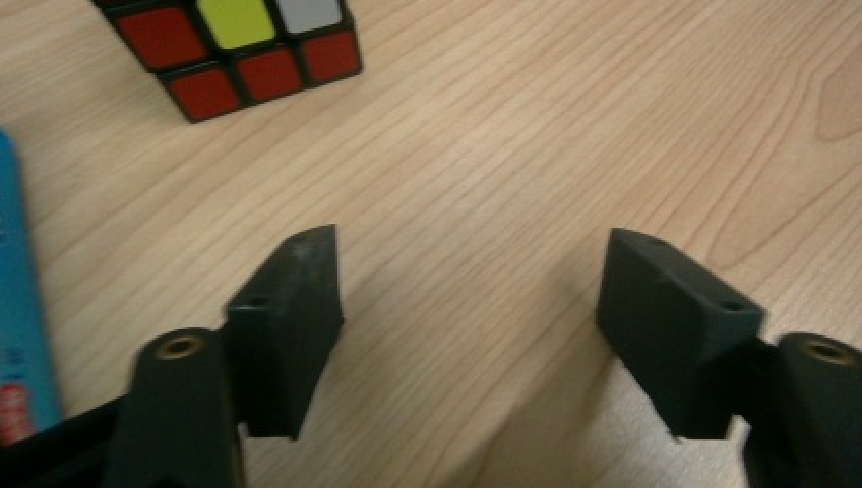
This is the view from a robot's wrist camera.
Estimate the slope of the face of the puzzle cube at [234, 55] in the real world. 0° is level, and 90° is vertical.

87 degrees

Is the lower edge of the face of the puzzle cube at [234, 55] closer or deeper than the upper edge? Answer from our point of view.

Deeper

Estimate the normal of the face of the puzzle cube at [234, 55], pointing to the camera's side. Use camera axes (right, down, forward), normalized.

(0.37, 0.81, -0.46)

